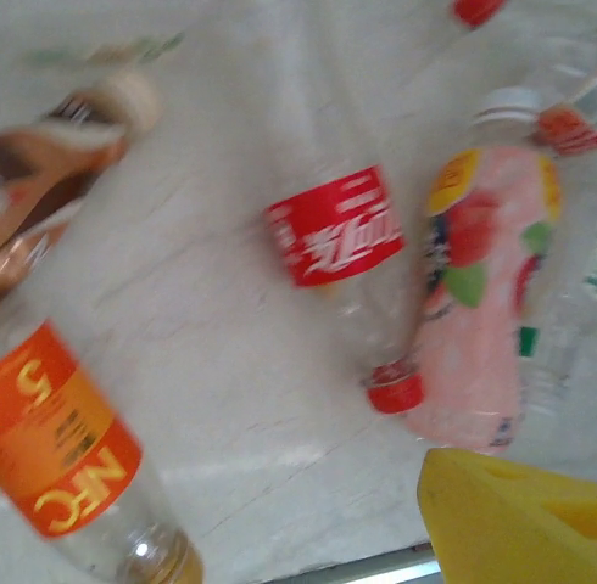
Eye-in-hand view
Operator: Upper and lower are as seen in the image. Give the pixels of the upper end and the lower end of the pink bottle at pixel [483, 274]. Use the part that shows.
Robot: [519, 87] and [449, 445]
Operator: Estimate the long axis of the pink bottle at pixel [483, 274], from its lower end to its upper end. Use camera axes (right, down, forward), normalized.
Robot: x=0.19, y=-0.98, z=0.04
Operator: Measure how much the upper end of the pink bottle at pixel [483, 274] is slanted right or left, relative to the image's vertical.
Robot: 11° right
